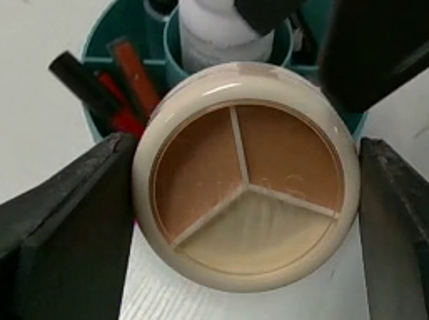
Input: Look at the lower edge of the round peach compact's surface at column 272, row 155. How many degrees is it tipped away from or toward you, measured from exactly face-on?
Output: 22° away
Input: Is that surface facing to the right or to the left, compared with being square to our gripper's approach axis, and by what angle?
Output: 5° right
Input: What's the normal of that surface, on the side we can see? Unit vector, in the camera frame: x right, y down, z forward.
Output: (-0.02, 0.38, -0.92)
